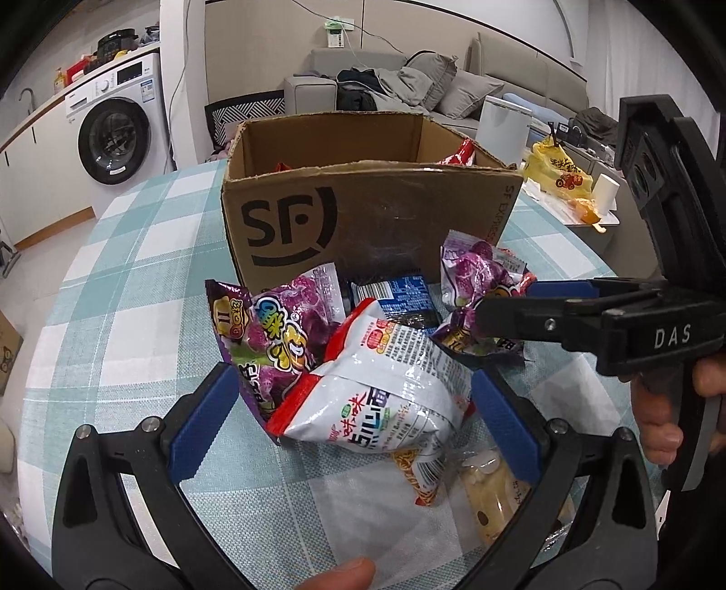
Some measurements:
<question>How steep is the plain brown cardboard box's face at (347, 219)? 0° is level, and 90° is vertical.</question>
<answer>89°</answer>
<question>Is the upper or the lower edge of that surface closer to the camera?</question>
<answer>Upper</answer>
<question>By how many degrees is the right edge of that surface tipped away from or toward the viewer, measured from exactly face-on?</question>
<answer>13° away</answer>
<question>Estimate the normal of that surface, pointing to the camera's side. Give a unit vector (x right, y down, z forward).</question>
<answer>[0.23, 0.73, -0.65]</answer>
